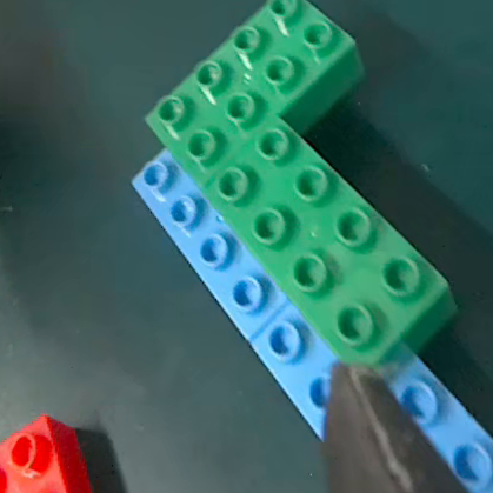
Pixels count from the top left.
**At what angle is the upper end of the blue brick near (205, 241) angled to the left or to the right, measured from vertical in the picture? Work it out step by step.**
Ends: upper (146, 166); lower (269, 322)
Result: left by 38 deg

